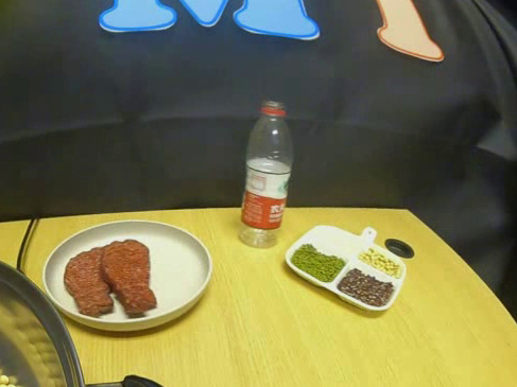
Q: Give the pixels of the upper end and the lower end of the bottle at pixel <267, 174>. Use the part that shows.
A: <272, 101> and <256, 247>
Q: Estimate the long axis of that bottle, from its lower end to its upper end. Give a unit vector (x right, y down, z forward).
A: [0.13, -0.96, -0.23]
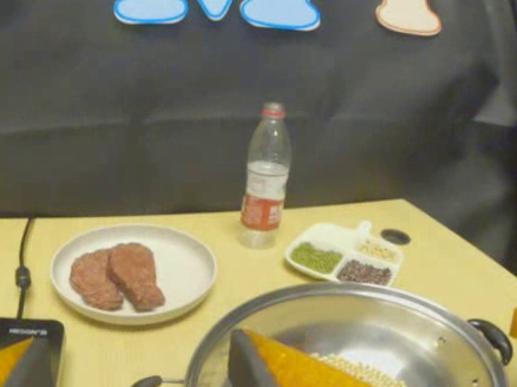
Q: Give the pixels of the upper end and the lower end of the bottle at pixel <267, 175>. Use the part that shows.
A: <274, 102> and <255, 248>
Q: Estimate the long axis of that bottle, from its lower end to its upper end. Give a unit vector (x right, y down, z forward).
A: [0.12, -0.98, -0.18]
